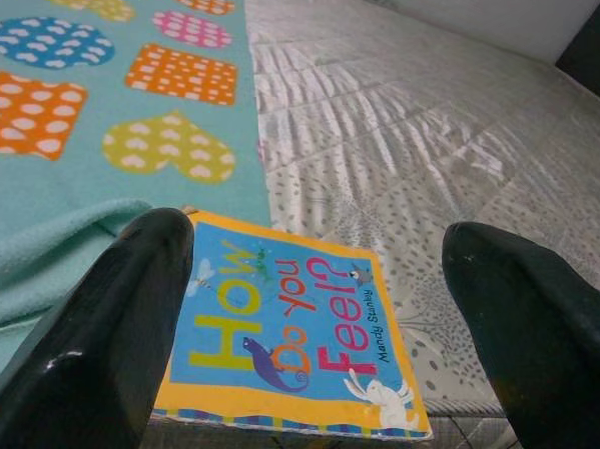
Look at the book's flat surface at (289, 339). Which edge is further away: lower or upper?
upper

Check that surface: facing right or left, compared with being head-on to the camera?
right

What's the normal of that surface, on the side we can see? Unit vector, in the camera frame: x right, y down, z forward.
x=0.36, y=-0.72, z=-0.59

